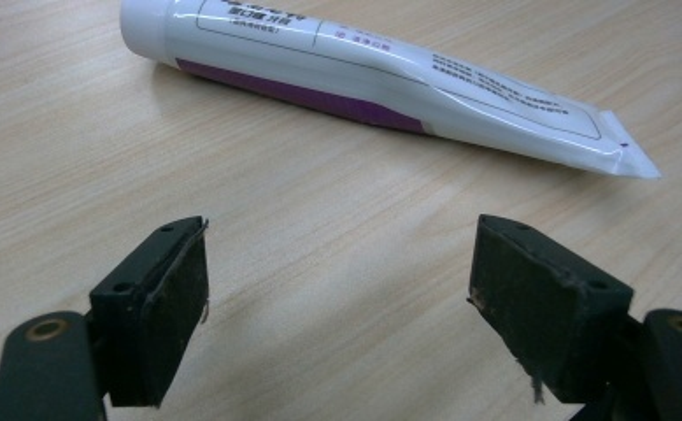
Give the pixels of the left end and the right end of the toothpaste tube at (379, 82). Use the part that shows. (121, 15) and (670, 158)
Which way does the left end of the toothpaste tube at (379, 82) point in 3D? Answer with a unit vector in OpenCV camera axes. (-0.96, -0.27, -0.01)
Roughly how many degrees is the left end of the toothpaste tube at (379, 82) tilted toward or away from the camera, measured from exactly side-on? 1° toward
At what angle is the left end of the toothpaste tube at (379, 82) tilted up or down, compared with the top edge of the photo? 15° up
